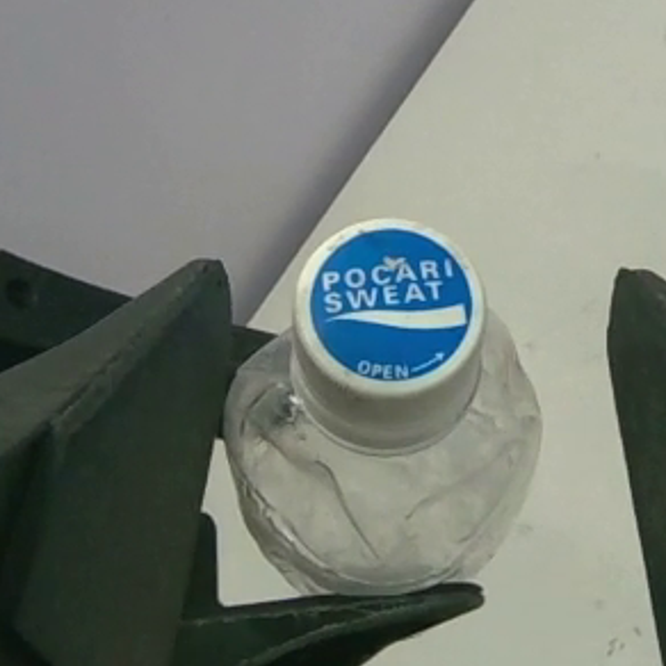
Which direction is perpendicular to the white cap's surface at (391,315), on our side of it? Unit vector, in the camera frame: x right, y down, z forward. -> (0.00, -0.30, -0.95)
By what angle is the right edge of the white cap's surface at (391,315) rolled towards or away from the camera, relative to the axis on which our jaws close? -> 5 deg away
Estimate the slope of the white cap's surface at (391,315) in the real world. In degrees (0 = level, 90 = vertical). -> 31 deg
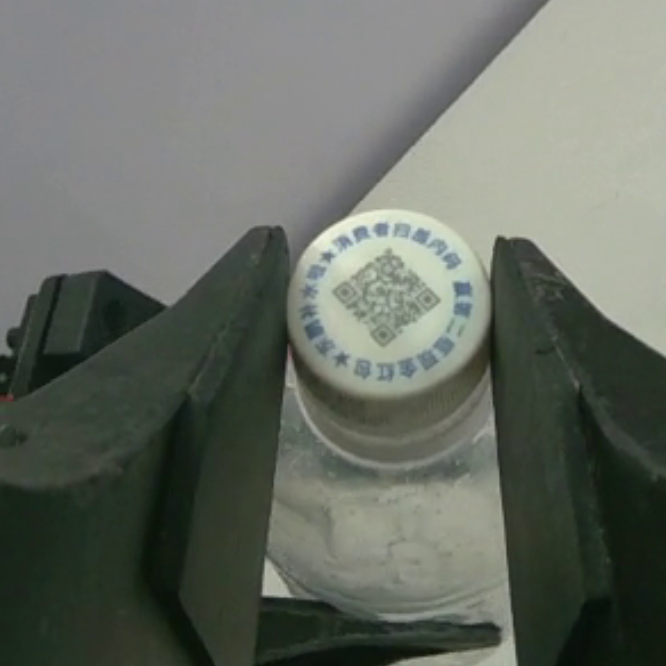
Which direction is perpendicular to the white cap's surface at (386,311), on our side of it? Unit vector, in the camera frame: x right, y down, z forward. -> (-0.08, -0.38, -0.92)
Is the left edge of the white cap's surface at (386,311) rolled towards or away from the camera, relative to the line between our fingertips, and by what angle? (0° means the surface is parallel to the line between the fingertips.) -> 1 deg away
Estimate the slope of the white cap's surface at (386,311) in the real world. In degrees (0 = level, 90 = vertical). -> 24 deg
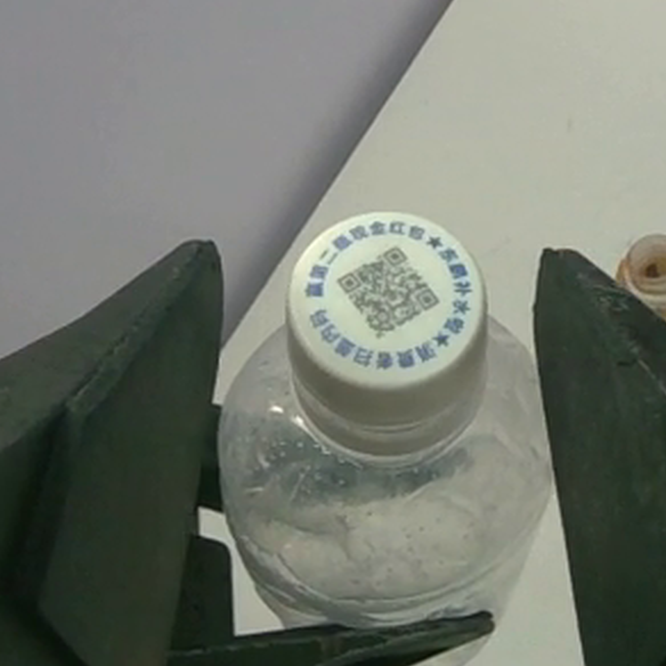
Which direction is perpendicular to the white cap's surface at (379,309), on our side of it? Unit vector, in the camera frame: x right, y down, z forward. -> (-0.06, -0.23, -0.97)
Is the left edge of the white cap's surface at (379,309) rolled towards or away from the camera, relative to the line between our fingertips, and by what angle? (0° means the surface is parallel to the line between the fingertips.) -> 1 deg away
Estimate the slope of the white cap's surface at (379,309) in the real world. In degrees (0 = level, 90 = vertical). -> 31 deg
